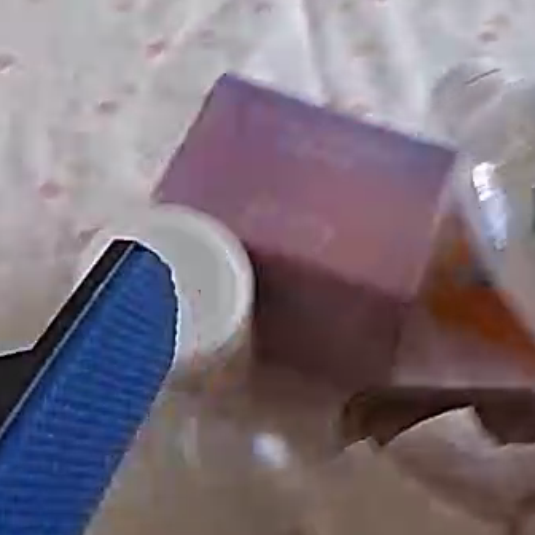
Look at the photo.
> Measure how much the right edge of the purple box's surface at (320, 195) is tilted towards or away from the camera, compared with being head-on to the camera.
4 degrees away from the camera
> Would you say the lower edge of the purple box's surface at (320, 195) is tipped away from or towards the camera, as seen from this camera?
towards the camera
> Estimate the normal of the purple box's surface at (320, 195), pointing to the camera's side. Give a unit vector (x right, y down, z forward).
x=0.01, y=-0.50, z=-0.87
